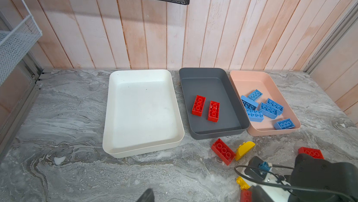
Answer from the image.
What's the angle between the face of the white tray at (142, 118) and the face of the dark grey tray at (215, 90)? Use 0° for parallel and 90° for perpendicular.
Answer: 1°.
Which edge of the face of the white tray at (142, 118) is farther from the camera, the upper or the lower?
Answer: The upper edge.
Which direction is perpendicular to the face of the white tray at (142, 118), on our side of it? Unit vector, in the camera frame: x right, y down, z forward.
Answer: [0.05, -0.66, -0.75]
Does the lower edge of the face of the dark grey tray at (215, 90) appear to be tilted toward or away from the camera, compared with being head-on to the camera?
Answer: Toward the camera.
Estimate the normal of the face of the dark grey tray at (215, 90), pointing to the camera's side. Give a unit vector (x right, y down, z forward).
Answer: [0.07, -0.67, -0.74]
